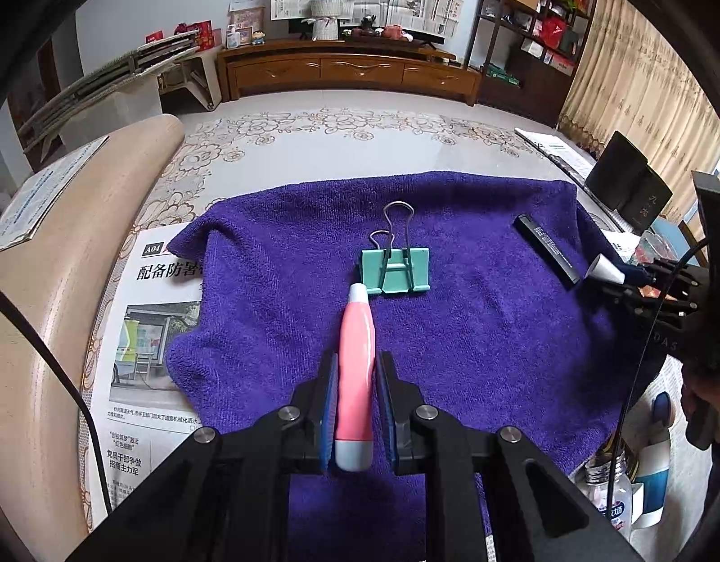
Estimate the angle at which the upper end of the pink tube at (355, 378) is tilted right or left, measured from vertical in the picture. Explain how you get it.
Ends: upper (359, 283); lower (350, 472)
Result: Right by 3 deg

